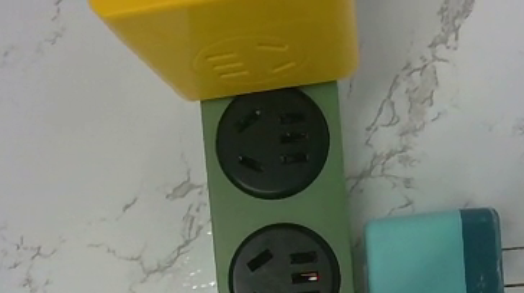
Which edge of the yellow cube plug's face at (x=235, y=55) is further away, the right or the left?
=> the right edge
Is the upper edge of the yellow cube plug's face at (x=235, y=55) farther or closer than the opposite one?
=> closer
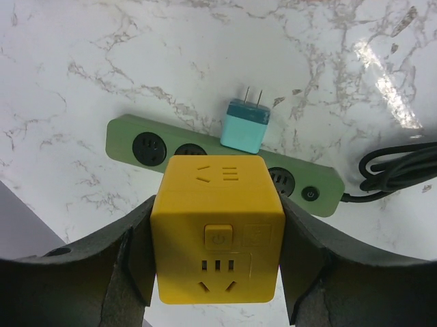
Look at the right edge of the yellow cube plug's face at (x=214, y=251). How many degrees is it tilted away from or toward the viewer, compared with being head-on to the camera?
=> 1 deg away from the viewer
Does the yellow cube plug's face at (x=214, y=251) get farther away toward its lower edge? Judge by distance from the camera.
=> yes
